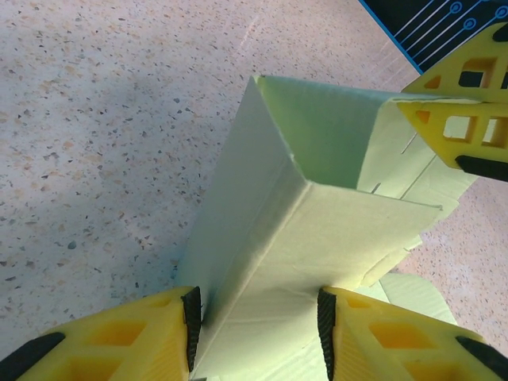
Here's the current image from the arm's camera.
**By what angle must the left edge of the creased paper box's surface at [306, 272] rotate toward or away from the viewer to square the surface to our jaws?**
Turn it away from the viewer by 18°

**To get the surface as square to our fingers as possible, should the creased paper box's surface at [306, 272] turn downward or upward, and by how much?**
Turn it upward by 16°

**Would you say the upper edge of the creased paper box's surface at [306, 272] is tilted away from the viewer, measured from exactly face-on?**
Nope

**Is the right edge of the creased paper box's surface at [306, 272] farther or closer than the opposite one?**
Farther

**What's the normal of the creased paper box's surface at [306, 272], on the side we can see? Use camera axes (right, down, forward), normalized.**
x=0.30, y=0.65, z=-0.70

